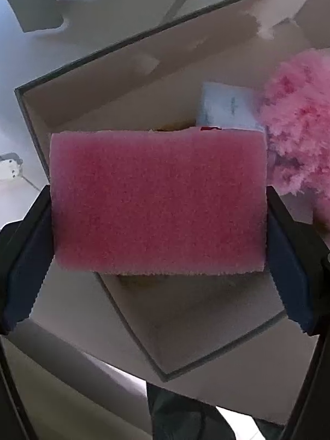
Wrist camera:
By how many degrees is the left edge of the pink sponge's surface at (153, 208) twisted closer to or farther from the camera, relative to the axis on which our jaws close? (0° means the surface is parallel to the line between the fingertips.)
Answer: 0°.
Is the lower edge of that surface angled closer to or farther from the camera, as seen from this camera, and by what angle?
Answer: 8° farther.
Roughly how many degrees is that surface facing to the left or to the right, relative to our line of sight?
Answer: 0°.
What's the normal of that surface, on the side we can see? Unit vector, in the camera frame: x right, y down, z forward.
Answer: [0.03, 0.17, -0.99]
